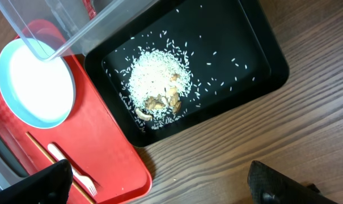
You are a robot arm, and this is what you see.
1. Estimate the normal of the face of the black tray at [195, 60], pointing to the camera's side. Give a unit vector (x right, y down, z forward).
(-0.17, 0.27, -0.95)
